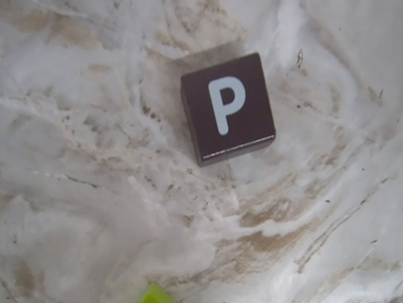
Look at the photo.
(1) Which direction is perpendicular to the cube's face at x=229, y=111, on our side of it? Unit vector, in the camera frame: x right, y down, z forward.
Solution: (0.09, -0.20, -0.98)
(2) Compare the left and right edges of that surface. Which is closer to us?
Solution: The left edge.
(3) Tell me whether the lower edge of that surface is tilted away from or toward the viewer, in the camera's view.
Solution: Toward the viewer.
